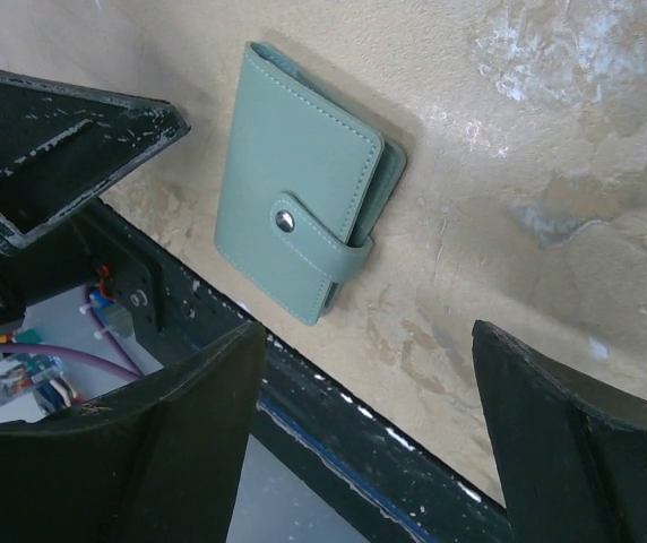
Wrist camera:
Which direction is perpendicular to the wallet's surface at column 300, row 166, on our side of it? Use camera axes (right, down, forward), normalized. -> x=-0.64, y=0.40, z=-0.66
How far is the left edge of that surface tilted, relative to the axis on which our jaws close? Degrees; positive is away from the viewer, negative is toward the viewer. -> 35
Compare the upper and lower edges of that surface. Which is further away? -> The lower edge
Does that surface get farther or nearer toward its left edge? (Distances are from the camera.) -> Farther
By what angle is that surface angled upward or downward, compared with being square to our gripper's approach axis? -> Upward by 20°
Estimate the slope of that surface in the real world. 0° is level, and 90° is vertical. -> 1°
